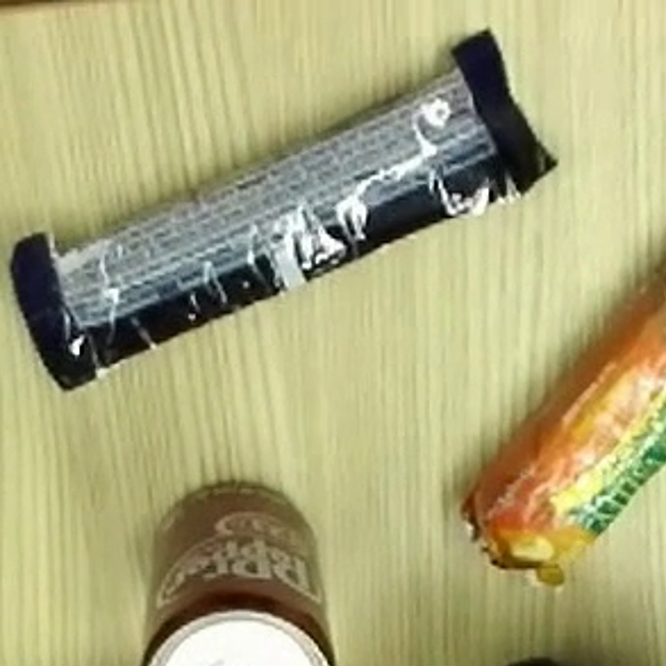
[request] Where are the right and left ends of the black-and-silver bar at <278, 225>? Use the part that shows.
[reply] <534, 102> and <32, 343>
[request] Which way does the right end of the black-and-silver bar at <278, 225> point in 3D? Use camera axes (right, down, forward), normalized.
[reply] (0.91, -0.41, -0.03)
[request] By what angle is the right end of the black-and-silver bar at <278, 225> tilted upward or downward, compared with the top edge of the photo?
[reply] up by 26°
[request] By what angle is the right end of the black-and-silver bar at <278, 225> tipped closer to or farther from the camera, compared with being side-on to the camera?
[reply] closer by 2°
